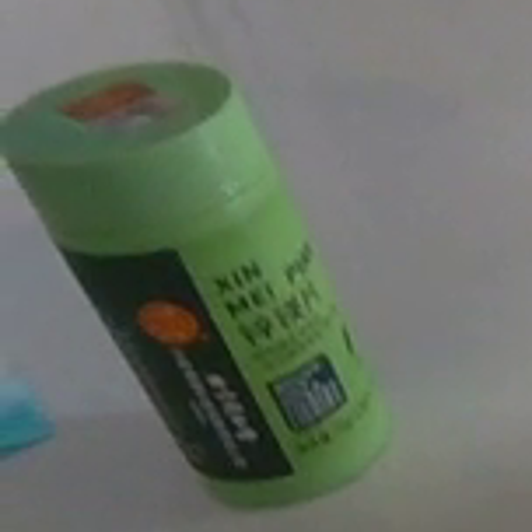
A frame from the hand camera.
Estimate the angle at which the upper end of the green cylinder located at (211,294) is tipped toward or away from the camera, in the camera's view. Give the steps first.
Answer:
Ends: upper (99,71); lower (312,497)
Axis, lower to upper (right, down, forward): x=-0.31, y=-0.84, z=-0.45
Result: 28 degrees toward the camera
